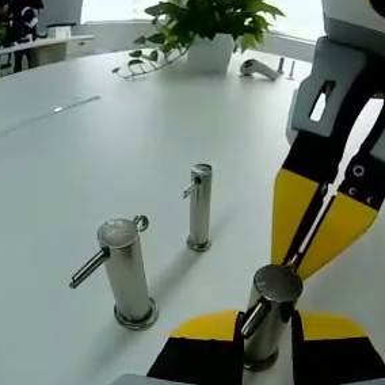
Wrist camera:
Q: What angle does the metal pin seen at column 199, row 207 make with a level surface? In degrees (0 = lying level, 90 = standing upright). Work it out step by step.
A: Ends: lower column 198, row 251; upper column 202, row 164
Axis, upper to lower (right, down, forward): [-0.03, 0.83, 0.56]
Up: [0.04, -0.83, -0.55]
Result: 89°
